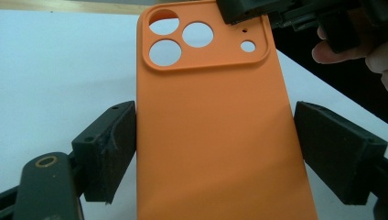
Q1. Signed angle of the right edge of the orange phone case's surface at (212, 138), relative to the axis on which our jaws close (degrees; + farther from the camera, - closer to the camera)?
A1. 0

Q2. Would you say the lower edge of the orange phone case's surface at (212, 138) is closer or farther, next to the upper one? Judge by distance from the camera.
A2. closer

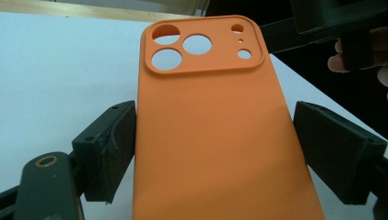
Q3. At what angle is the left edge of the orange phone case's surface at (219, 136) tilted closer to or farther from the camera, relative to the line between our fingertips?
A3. 0°

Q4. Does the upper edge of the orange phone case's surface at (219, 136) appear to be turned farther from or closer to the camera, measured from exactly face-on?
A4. farther from the camera

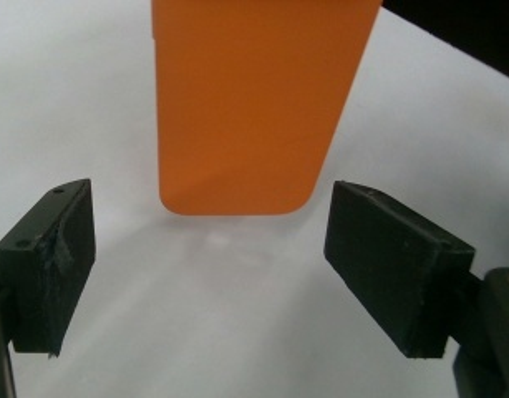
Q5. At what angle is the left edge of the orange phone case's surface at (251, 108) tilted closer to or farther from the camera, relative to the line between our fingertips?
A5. 2° farther from the camera

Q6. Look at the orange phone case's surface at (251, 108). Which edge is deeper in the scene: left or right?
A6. the right edge

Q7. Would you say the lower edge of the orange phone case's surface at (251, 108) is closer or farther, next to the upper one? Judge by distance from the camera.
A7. farther

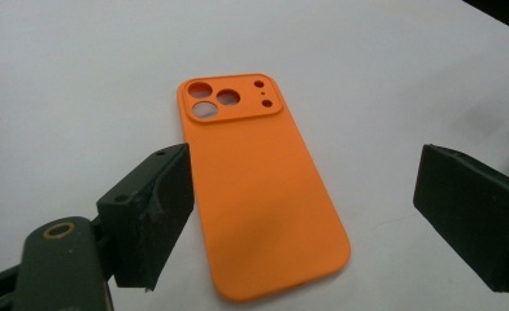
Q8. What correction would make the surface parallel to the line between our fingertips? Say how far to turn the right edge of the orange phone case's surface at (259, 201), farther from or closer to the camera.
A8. turn it 9° closer to the camera

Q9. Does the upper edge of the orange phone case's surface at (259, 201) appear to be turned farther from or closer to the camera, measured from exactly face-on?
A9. farther from the camera

